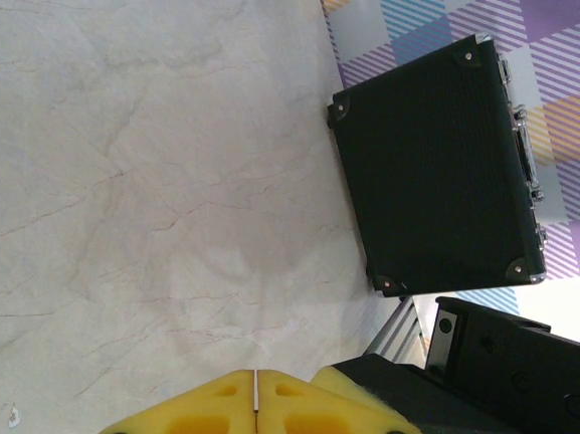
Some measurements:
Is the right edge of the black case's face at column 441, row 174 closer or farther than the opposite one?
Closer

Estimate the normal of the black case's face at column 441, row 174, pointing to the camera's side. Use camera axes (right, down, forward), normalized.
(-0.52, 0.19, -0.83)

